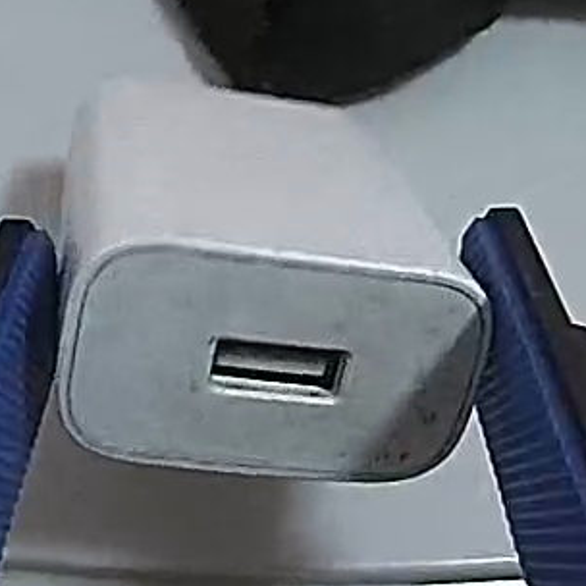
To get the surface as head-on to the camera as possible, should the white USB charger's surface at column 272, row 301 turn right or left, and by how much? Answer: turn it left by 6 deg
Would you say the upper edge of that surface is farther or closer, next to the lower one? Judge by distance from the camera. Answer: closer
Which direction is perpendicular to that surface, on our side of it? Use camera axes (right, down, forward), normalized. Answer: [0.11, 0.51, -0.86]
